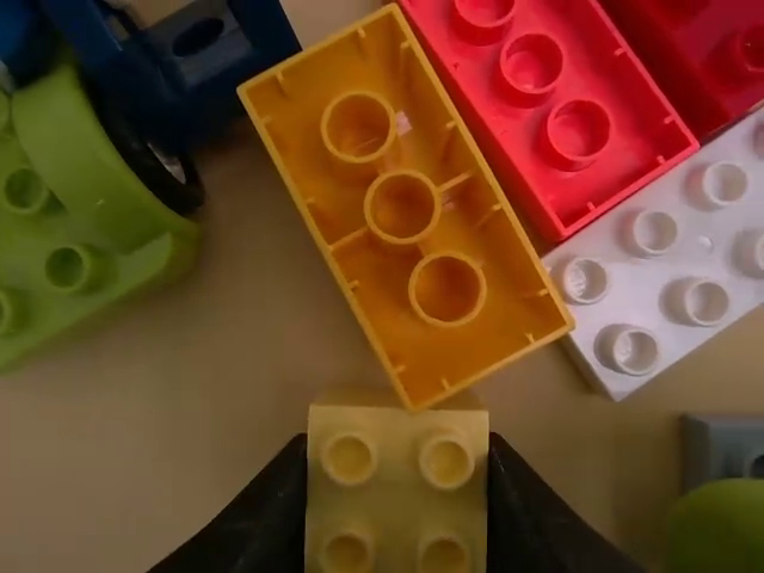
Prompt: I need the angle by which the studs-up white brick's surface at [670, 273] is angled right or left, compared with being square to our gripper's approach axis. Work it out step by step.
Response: Normal (right, down, forward): x=-0.07, y=-0.03, z=-1.00
Fingers: x=0.02, y=-0.43, z=0.90
Result: 3 degrees left.

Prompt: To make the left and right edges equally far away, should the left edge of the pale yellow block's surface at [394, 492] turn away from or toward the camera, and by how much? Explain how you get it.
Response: Normal (right, down, forward): x=-0.05, y=-0.09, z=-0.99
Result: Turn it 1 degree toward the camera.

